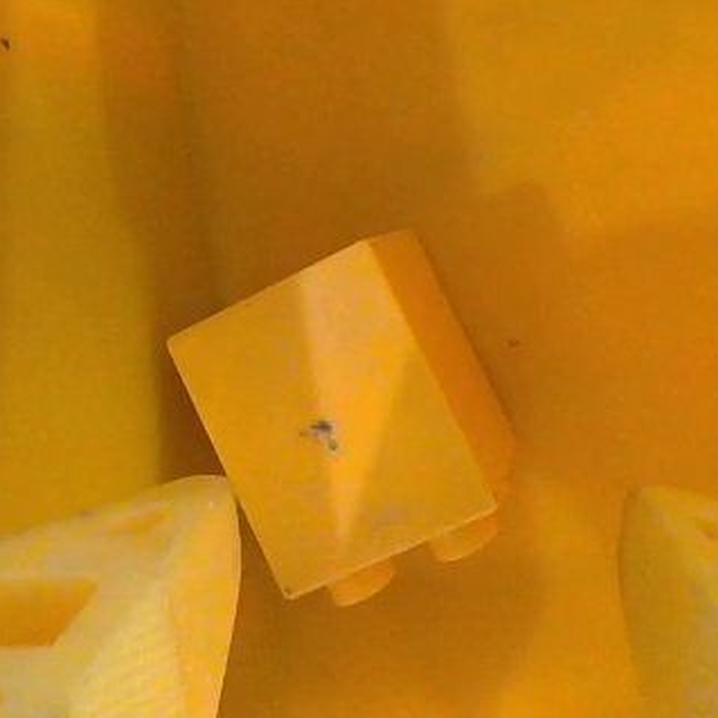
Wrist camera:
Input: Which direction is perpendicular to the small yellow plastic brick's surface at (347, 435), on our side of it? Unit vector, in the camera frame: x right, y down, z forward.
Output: (-0.26, 0.20, -0.94)
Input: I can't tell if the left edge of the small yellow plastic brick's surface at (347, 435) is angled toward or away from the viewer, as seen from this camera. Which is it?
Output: Away from the viewer
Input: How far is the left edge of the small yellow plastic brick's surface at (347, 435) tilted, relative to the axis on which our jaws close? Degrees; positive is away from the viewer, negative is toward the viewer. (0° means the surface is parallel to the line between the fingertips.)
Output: 10
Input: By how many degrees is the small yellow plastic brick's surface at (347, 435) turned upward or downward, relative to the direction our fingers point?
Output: 24 deg upward
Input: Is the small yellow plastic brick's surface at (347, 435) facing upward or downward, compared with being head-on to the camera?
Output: Downward
